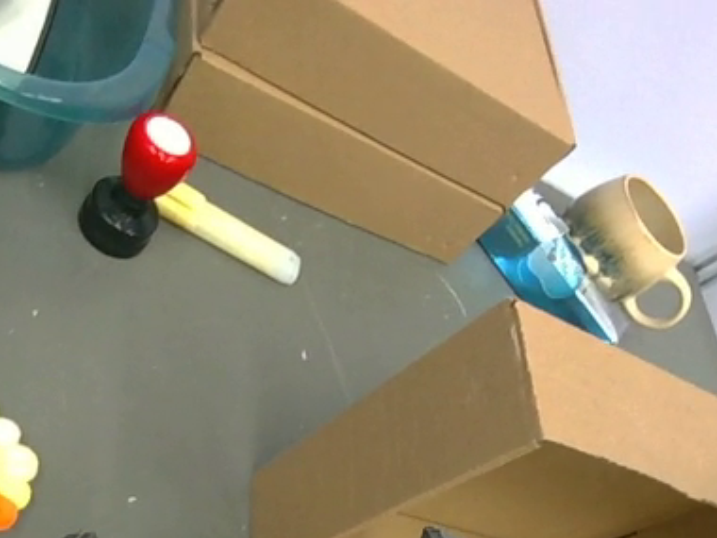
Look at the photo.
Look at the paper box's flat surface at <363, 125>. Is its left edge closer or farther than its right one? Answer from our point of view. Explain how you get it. Normal (right, down, forward): [0.18, 0.69, -0.70]
Result: closer
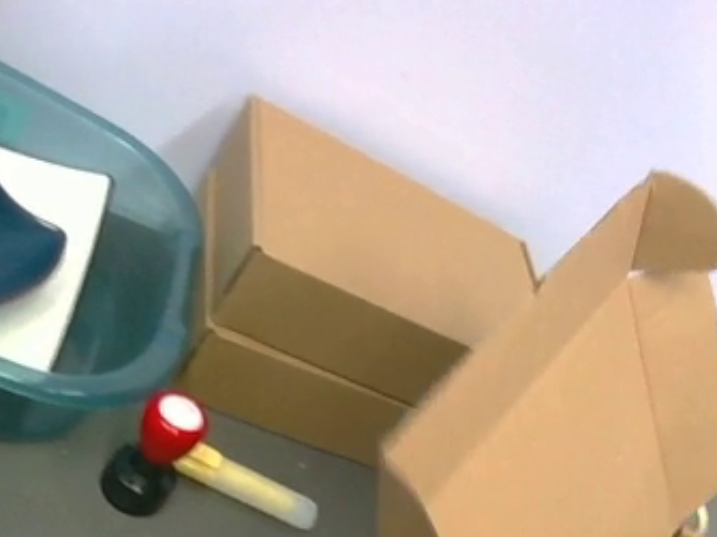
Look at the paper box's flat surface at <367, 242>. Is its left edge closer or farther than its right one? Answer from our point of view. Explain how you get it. Normal (right, down, forward): [0.53, -0.69, -0.49]
Result: closer
